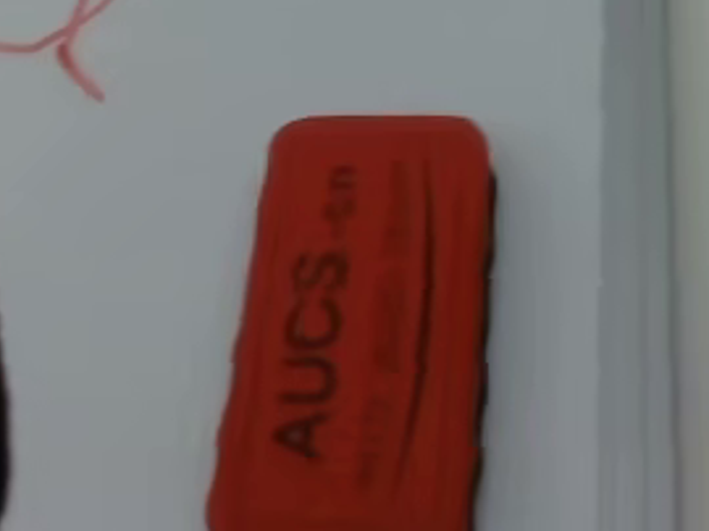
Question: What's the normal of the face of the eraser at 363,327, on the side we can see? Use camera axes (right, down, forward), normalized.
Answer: (-0.17, -0.49, -0.86)

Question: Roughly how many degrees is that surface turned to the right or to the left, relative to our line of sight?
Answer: 11 degrees left.

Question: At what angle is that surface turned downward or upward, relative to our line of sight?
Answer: 27 degrees up.

